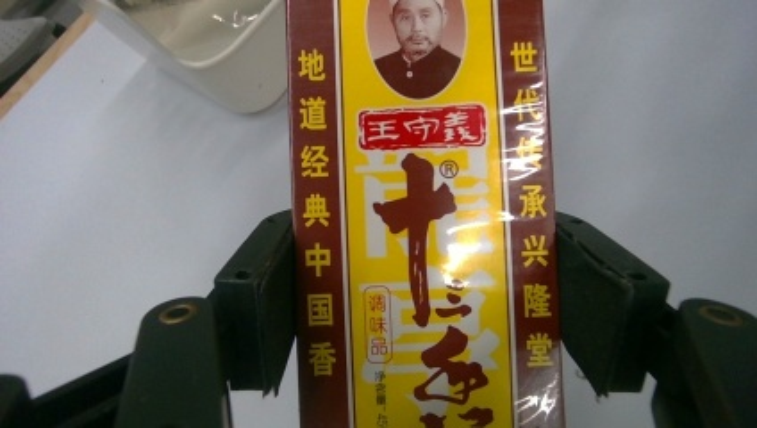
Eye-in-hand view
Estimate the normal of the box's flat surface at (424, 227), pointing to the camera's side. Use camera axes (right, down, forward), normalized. (-0.02, -0.02, -1.00)
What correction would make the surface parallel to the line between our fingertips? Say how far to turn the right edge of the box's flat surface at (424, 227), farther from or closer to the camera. turn it farther from the camera by 1°
